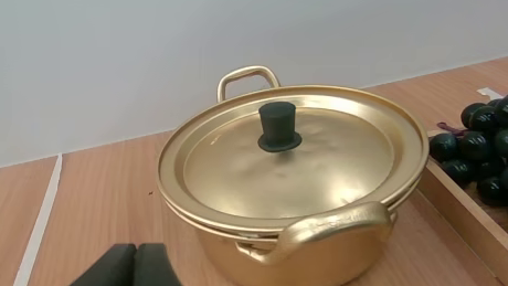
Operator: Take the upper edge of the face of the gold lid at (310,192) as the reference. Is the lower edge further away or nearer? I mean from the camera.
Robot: Nearer.
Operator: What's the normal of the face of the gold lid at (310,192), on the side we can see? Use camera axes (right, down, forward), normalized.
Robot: [-0.15, -0.85, -0.50]
